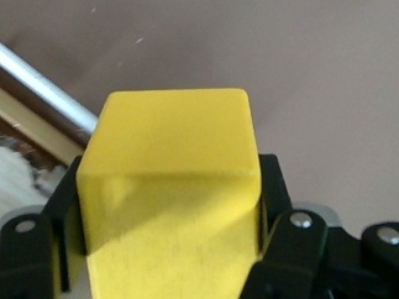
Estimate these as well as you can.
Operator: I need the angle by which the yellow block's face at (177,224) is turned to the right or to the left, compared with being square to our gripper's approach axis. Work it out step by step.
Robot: Normal (right, down, forward): (-0.02, 0.53, -0.85)
Fingers: (0.00, -0.40, 0.92)
Result: Left by 1°.
